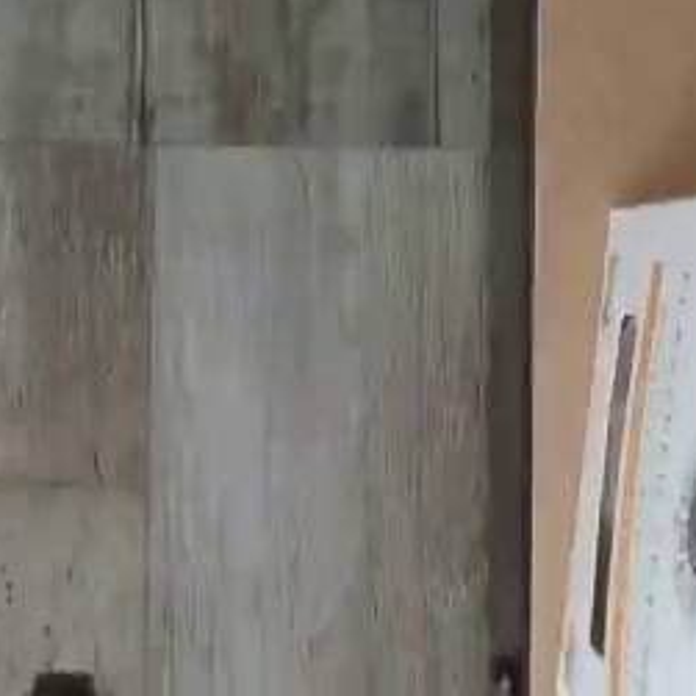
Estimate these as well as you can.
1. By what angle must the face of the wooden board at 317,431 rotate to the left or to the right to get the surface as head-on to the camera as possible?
Turn it left by 2 degrees
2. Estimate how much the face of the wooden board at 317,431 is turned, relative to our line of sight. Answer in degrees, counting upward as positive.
-5
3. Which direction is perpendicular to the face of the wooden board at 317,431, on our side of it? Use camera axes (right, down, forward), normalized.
x=0.06, y=0.05, z=-1.00
